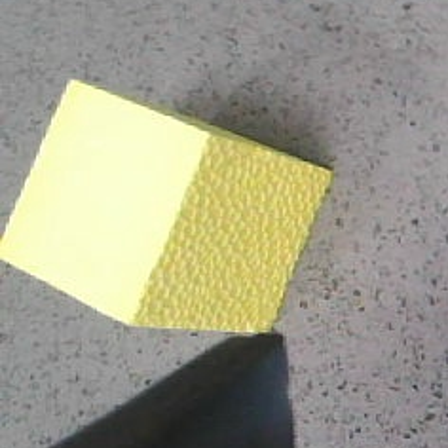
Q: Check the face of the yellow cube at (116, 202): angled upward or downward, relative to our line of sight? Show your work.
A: Normal (right, down, forward): x=-0.66, y=-0.14, z=-0.74
Result: Upward
